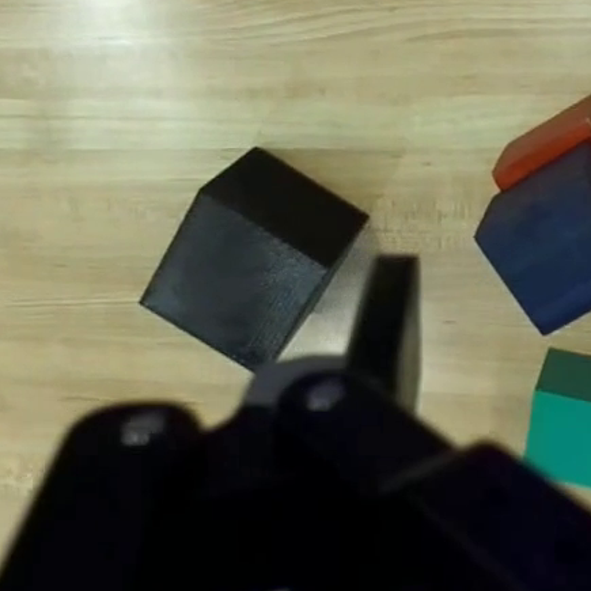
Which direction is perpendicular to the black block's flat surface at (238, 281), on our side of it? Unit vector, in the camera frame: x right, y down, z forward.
[-0.31, 0.40, -0.86]

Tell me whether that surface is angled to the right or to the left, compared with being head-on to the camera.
left

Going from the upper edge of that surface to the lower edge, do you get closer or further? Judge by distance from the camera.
further

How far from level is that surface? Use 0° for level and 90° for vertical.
2 deg

